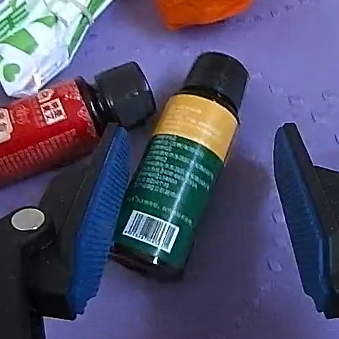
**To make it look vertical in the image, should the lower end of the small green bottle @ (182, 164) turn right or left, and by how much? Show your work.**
Ends: lower (136, 271); upper (227, 55)
Result: turn it right by 23°

